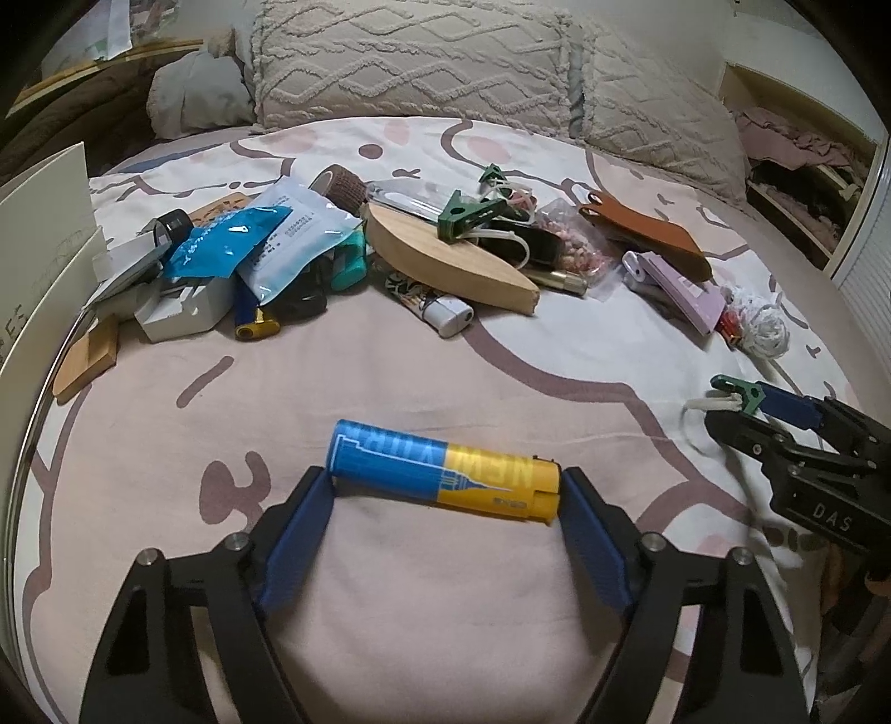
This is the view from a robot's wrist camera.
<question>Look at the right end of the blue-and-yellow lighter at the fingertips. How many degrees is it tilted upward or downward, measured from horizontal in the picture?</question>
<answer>down by 13 deg</answer>
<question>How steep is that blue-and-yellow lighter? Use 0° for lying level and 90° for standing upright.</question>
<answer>1 deg</answer>
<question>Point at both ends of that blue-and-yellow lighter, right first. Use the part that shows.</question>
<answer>(559, 497) and (330, 443)</answer>
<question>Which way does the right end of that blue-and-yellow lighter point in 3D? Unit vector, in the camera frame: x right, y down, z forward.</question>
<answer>(0.97, 0.23, -0.05)</answer>
